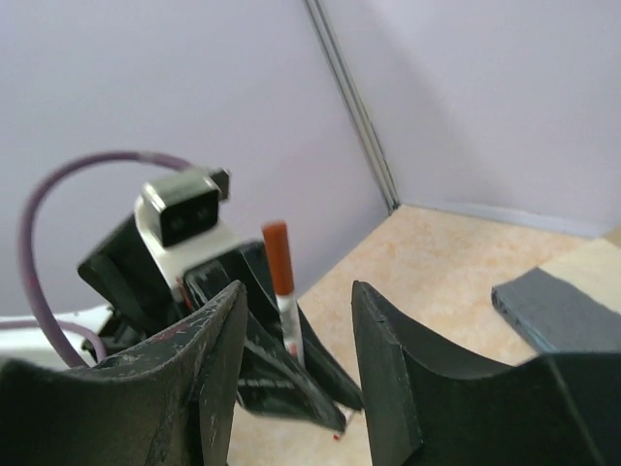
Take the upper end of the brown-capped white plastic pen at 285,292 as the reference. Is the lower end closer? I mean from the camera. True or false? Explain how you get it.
Ends: lower 297,366; upper 273,221
Axis, upper to lower (right, down, forward): [0.10, 0.88, 0.47]
Result: False
